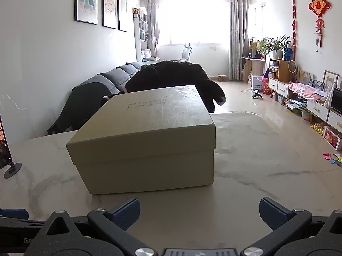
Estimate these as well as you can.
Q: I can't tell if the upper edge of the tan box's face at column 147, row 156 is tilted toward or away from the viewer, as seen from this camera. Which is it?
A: toward the viewer
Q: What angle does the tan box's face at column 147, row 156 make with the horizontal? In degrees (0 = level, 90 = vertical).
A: 87°
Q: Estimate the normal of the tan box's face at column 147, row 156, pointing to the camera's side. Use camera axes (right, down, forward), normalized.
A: (0.01, 0.46, -0.89)
